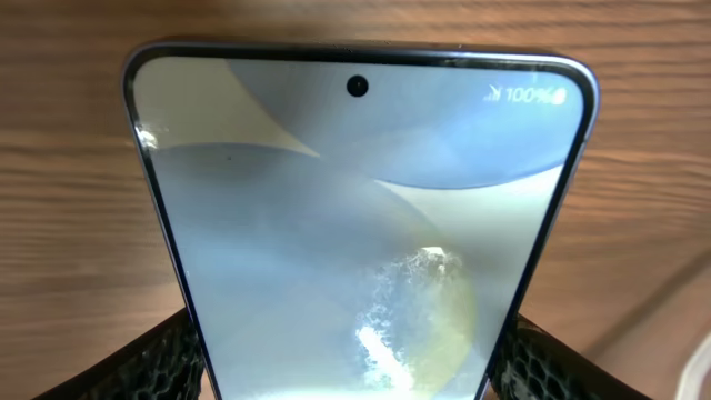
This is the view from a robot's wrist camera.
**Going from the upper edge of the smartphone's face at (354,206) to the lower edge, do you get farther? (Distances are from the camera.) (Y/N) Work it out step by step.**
Normal (right, down, forward): x=-0.03, y=0.48, z=-0.88
Result: Y

